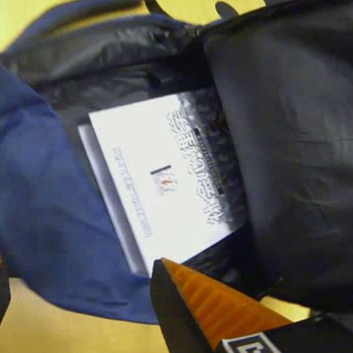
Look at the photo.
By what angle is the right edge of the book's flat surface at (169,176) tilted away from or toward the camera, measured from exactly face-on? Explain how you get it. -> Normal (right, down, forward): (0.57, -0.08, -0.82)
Result: away from the camera by 33 degrees
